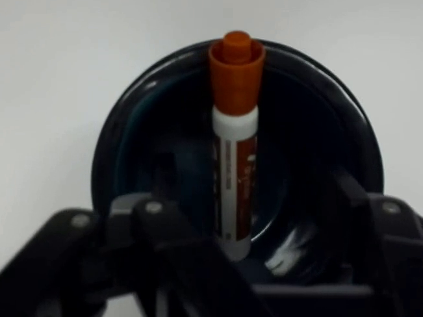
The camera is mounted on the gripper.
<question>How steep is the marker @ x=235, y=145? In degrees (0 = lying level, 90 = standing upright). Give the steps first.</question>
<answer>Ends: upper x=236, y=31; lower x=234, y=260
Axis, lower to upper (right, down, forward): x=-0.03, y=-0.69, z=-0.72
Up: x=0.10, y=-0.04, z=-0.99
Result: 48°</answer>
